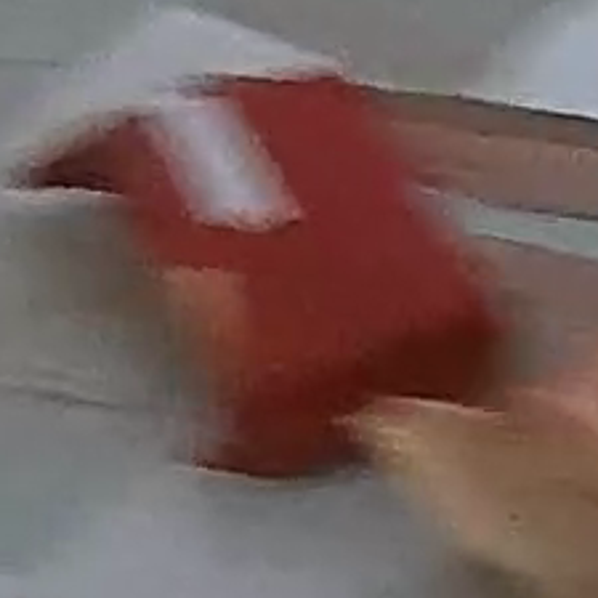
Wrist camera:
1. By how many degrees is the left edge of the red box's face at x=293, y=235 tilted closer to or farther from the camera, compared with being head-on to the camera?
Farther from the camera by 3°.
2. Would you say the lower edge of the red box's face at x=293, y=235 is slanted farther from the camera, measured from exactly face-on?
No.
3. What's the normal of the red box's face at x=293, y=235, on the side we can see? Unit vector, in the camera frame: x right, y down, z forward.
(-0.03, -0.64, -0.77)
